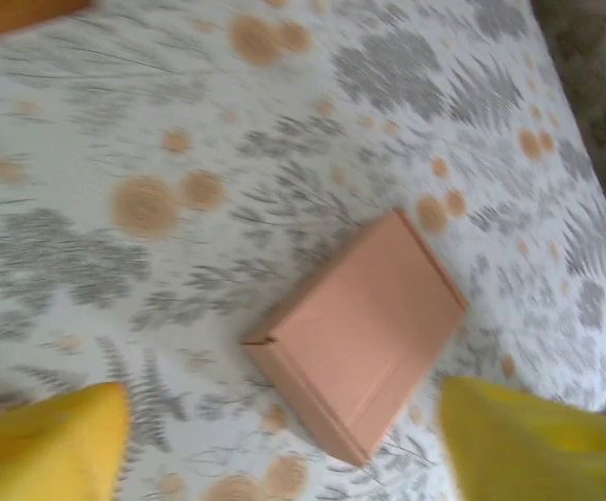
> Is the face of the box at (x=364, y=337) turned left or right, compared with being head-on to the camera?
Right.
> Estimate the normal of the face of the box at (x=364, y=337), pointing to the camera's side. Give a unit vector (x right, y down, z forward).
[0.51, -0.21, -0.83]
